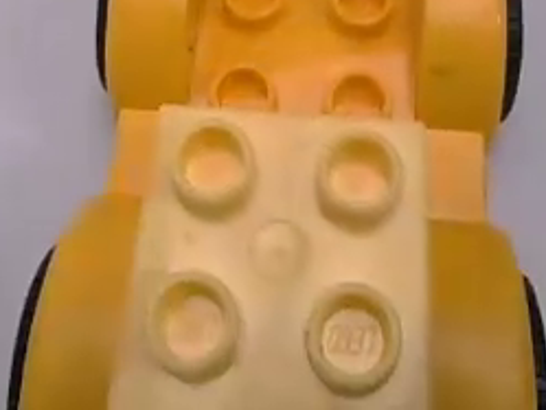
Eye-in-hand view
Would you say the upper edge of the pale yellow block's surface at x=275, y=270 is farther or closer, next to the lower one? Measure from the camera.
Farther.

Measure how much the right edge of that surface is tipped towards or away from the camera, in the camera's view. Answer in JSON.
{"direction": "towards", "degrees": 2}

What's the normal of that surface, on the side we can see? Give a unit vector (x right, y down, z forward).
(-0.03, -0.23, -0.97)

